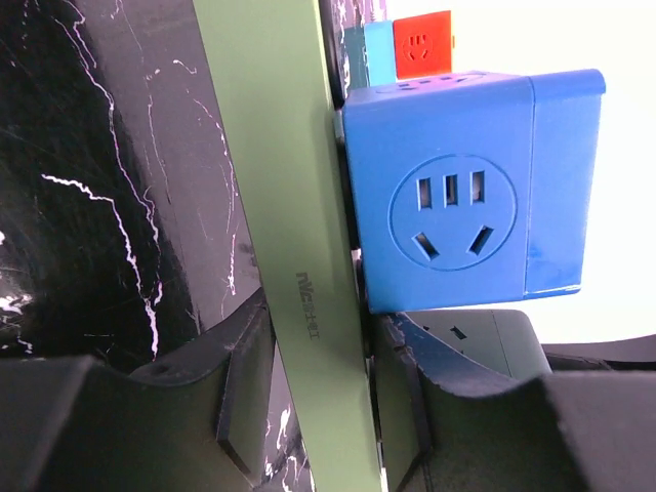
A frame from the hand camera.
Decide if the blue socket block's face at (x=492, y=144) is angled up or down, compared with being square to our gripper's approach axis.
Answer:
Up
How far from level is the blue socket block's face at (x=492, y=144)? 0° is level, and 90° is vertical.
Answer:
76°
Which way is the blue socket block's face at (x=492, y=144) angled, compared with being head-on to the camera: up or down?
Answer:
Down
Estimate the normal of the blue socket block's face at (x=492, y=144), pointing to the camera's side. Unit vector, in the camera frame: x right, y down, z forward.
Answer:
x=-0.05, y=0.39, z=-0.92
